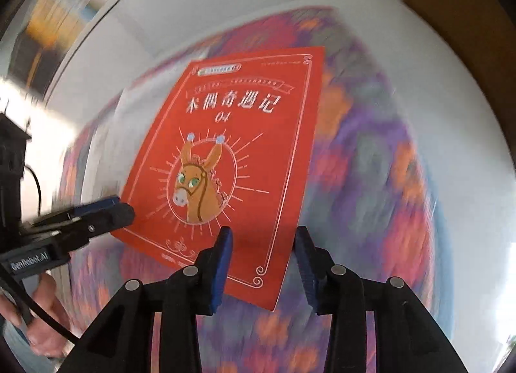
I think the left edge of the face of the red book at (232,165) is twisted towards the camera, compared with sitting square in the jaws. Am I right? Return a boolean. false
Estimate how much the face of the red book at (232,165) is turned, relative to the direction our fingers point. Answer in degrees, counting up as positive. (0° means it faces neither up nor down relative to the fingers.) 32
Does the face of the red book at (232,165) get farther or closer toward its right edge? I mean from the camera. closer
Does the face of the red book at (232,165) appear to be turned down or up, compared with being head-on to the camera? up
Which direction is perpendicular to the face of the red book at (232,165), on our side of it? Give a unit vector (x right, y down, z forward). (-0.32, -0.26, -0.91)
